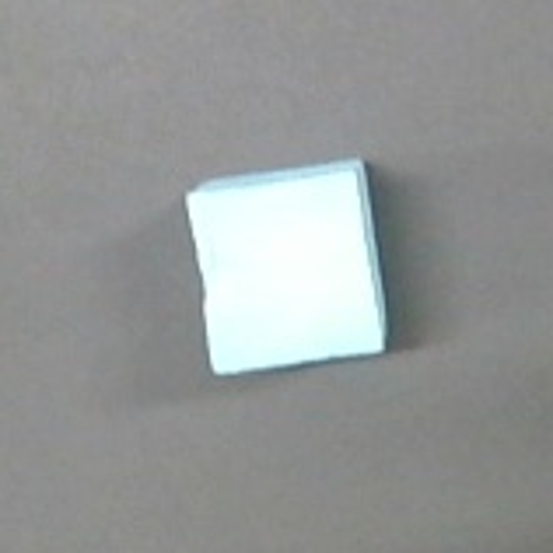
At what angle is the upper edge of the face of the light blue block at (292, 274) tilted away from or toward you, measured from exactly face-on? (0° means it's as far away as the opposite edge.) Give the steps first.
Normal (right, down, forward): [-0.09, 0.10, -0.99]
Result: toward me by 6 degrees
